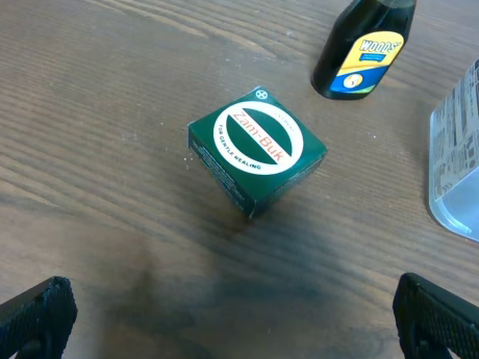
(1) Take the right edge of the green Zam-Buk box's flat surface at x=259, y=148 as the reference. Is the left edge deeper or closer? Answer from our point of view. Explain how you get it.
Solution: Normal (right, down, forward): [0.14, -0.47, -0.87]
Result: Closer.
